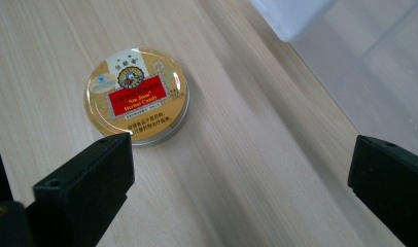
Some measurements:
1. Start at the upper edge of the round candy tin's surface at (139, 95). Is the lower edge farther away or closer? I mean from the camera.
closer
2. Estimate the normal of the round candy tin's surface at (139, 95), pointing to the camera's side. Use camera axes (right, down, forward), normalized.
[-0.03, -0.31, -0.95]
